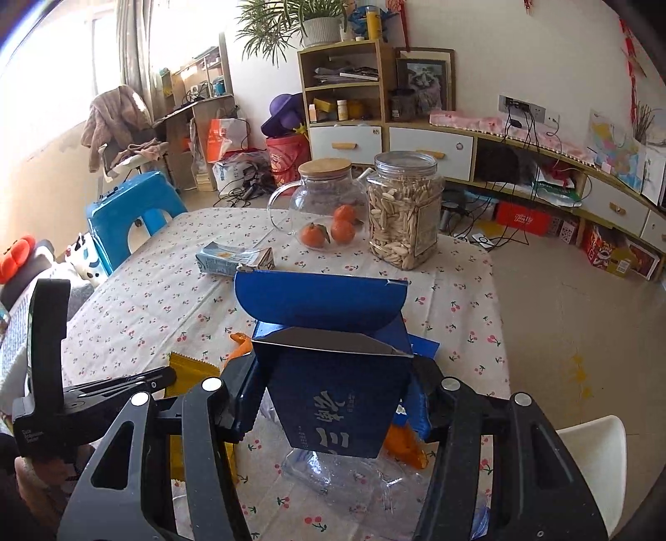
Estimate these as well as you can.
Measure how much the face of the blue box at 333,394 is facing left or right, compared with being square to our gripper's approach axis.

left by 7°

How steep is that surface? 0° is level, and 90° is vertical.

78°

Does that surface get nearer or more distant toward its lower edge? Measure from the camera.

more distant

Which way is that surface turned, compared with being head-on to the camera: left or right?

left

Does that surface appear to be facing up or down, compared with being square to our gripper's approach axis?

down

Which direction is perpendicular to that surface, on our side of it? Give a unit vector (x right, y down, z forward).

(-0.11, 0.46, -0.88)

